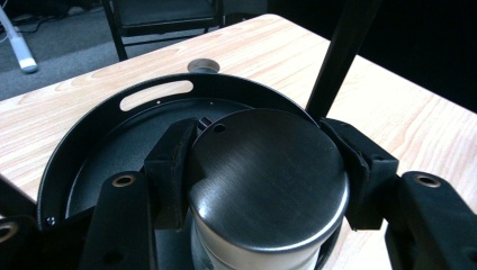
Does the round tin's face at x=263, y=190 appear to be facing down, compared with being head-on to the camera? No.
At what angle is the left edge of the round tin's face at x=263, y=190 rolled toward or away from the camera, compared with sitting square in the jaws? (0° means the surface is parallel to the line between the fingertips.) Away from the camera by 1°.
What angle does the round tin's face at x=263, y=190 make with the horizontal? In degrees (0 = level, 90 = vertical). 6°.
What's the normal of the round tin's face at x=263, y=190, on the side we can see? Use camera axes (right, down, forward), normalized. [-0.03, -0.65, -0.76]
